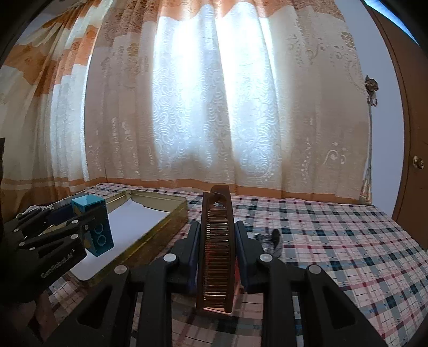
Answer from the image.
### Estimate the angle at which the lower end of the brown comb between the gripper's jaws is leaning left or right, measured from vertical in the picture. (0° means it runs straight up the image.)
2 deg left

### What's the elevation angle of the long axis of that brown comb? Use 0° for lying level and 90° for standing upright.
35 deg

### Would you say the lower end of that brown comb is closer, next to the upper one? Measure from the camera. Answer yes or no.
yes

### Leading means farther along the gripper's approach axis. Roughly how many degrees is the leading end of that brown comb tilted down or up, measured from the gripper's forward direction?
37 deg up

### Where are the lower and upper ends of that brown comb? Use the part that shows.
215,312 and 219,185

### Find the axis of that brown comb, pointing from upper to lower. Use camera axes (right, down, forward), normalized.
[-0.04, 0.74, -0.67]

